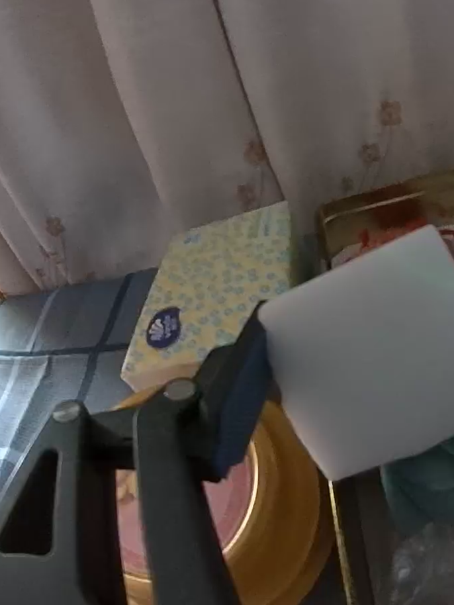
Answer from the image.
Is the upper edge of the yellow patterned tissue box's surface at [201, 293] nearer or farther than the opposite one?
Farther
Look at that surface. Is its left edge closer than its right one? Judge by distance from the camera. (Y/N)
N
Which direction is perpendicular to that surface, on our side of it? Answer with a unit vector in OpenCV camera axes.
[-0.41, -0.70, -0.59]
